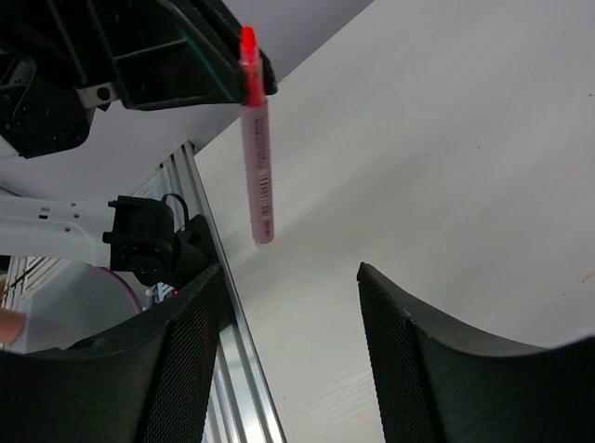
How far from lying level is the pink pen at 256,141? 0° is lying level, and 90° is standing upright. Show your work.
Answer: Ends: lower 263,243; upper 249,26
Axis, upper to lower (right, down, forward): [-0.02, 0.73, 0.69]
Up: [-0.51, -0.44, -0.74]
Result: 55 deg
